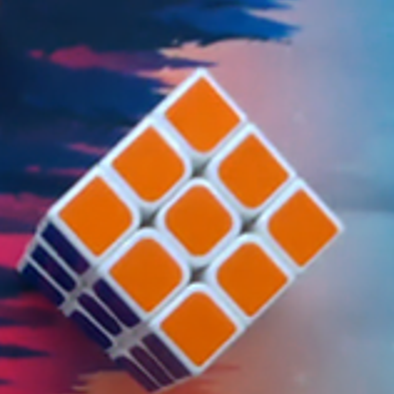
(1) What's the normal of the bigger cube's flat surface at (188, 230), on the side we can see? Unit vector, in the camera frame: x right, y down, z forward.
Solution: [0.29, -0.25, -0.93]
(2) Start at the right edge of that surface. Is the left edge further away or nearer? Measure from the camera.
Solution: nearer
